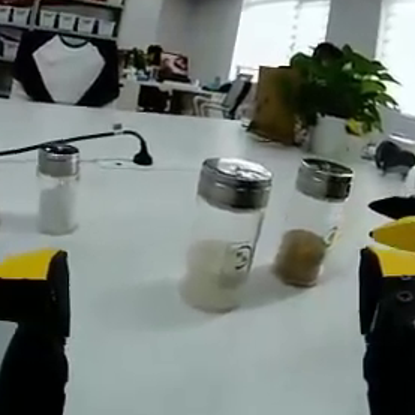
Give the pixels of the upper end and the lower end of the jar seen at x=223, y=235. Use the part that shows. x=241, y=159 and x=205, y=310
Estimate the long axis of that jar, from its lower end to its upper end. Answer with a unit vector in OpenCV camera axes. x=0.19, y=-0.91, z=-0.37
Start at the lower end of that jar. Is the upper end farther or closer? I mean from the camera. Closer
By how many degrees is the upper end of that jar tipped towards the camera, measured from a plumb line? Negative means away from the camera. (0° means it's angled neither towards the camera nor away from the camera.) -2
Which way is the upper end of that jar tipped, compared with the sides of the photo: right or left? Right
